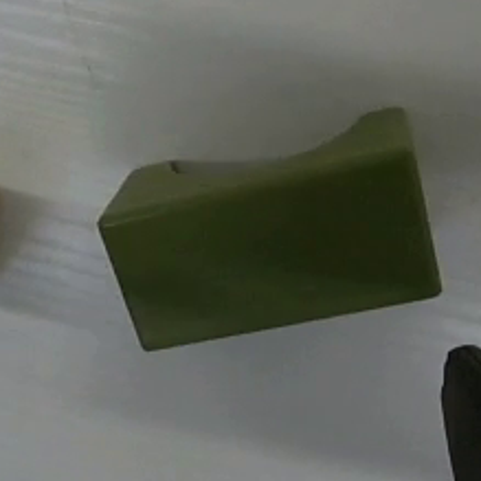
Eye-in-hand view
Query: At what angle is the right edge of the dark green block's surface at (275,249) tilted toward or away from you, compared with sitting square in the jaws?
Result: toward by 7°
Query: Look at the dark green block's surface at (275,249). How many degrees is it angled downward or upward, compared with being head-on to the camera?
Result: down by 25°
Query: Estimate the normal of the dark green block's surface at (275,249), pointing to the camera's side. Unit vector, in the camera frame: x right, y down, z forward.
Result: [-0.11, 0.41, -0.91]
